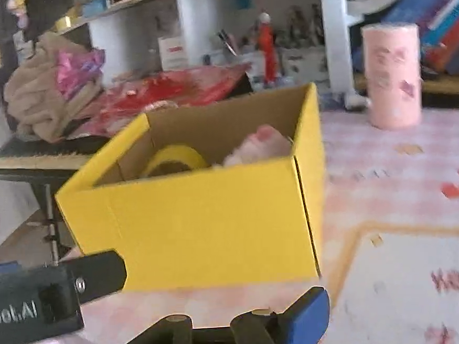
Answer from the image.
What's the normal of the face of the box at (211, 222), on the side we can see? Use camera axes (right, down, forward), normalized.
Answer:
[-0.22, 0.47, -0.85]
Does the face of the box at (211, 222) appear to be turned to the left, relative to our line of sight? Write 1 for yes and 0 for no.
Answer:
1
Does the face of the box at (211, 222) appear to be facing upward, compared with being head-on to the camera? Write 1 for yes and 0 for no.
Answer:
0
